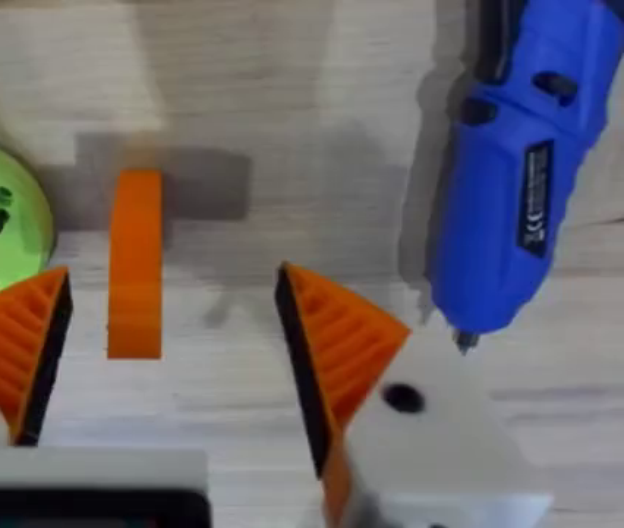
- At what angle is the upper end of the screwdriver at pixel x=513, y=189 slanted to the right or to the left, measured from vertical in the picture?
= right by 18°
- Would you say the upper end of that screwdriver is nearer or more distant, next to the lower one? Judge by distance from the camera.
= nearer
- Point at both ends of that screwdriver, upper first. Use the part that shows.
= x=573, y=0 and x=462, y=352
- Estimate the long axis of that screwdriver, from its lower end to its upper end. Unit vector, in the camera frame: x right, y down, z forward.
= (0.12, -0.88, -0.45)
